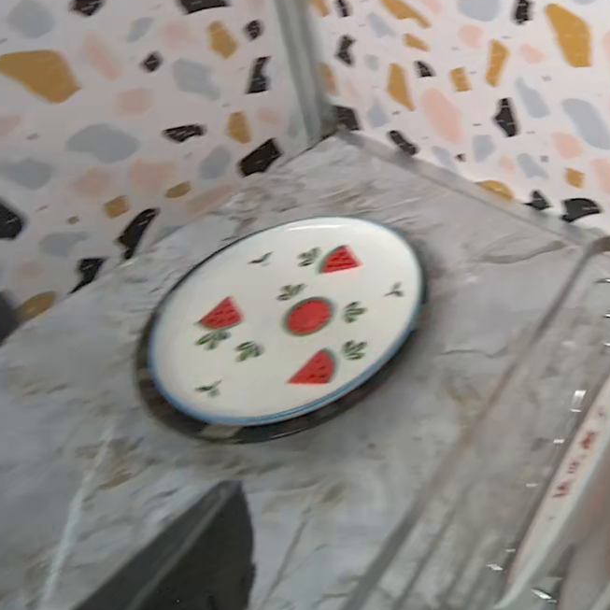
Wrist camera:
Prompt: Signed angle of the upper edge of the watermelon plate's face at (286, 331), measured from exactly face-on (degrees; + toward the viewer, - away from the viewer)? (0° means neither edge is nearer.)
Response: -44

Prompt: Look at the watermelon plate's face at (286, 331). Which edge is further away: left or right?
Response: Left.

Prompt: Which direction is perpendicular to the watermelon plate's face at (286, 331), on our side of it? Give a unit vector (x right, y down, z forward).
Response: [-0.24, -0.70, -0.67]

